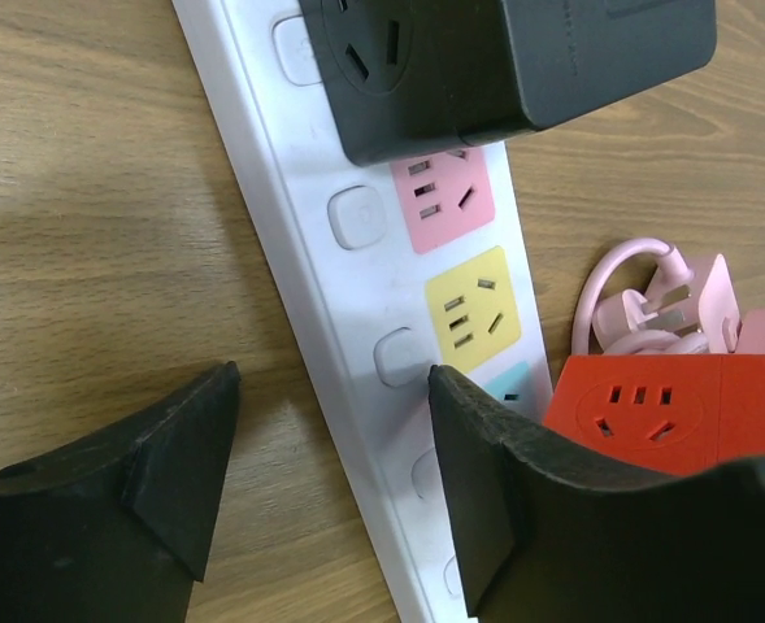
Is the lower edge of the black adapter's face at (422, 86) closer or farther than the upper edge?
farther
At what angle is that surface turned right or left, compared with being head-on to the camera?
51° left
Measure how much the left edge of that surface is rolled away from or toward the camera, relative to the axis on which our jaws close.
56° away from the camera
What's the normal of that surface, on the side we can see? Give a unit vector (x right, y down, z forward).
[-0.80, 0.40, -0.44]
